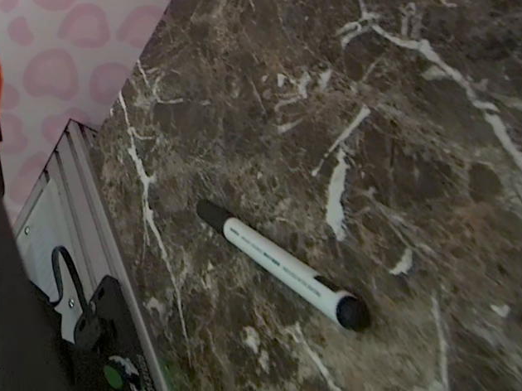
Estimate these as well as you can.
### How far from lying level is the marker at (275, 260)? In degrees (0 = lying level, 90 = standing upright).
2°.

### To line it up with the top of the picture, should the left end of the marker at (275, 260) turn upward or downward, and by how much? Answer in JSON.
{"turn": "down", "degrees": 36}

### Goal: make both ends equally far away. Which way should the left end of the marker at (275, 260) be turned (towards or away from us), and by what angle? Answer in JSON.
{"turn": "towards", "degrees": 50}

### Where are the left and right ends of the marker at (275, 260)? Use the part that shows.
(197, 203) and (368, 327)

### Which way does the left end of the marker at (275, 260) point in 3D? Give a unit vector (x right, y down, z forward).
[-0.56, -0.26, 0.79]

